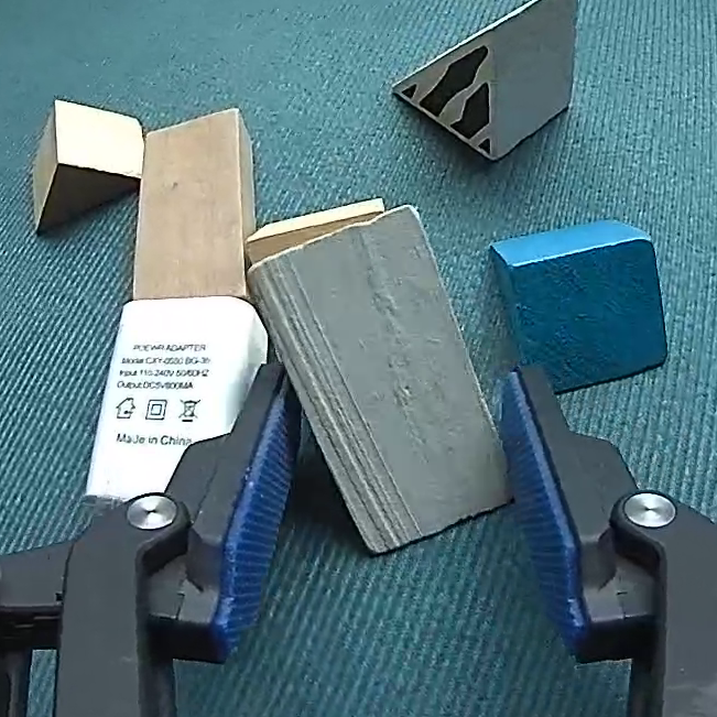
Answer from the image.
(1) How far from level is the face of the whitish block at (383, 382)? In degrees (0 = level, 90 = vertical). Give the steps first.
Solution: Normal (right, down, forward): x=0.16, y=0.23, z=-0.96
Up: x=-0.18, y=-0.44, z=-0.88
Result: 44°
